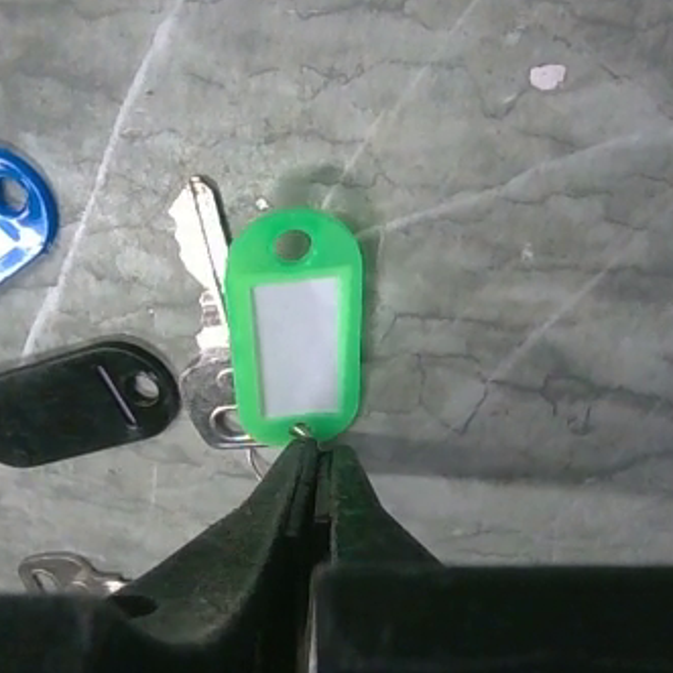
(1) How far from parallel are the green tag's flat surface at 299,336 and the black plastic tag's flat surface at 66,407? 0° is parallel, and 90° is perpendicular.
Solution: 3°.
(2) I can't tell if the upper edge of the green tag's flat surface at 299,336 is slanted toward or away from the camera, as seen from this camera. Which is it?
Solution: Toward.
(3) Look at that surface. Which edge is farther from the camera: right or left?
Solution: The left edge.
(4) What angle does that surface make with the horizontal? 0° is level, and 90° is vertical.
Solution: 6°.
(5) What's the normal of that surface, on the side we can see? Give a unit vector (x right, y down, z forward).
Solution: x=-0.10, y=0.52, z=-0.85
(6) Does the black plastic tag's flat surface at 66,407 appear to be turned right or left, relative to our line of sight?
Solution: Left.
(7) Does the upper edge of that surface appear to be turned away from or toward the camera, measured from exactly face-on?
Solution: Toward.
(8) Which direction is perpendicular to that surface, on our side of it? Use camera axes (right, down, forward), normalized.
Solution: x=-0.15, y=0.48, z=-0.86
